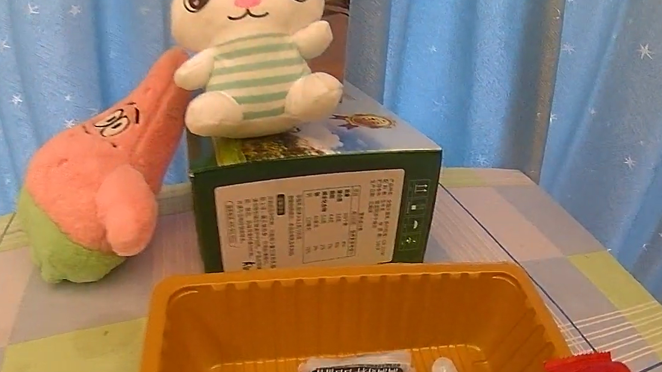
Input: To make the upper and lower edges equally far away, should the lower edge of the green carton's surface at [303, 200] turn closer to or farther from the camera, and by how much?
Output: turn it 26° closer to the camera
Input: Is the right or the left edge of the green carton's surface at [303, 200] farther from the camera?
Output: right
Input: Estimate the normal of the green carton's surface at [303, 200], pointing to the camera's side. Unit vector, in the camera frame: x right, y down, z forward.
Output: (0.30, 0.40, -0.87)
